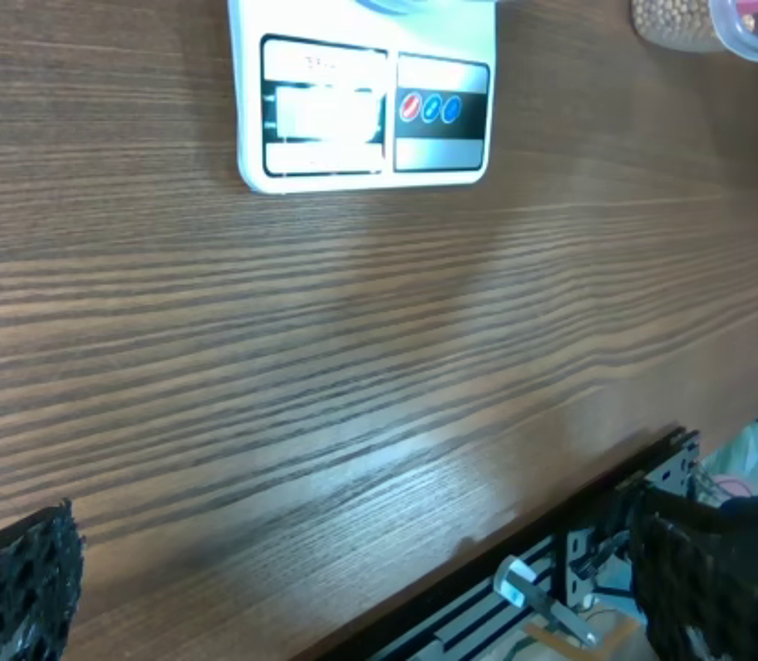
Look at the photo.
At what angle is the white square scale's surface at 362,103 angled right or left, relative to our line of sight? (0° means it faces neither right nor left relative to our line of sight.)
Right by 39°
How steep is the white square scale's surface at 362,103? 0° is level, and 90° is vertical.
7°
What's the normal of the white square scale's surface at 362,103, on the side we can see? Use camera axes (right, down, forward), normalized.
x=0.65, y=0.25, z=-0.72
